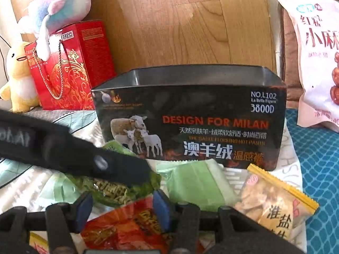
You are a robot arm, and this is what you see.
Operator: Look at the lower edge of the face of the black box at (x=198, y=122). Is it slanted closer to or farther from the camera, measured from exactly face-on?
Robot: farther from the camera
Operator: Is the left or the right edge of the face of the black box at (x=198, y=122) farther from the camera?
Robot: the left edge
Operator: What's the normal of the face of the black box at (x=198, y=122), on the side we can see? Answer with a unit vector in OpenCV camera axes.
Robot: [-0.28, 0.42, -0.86]
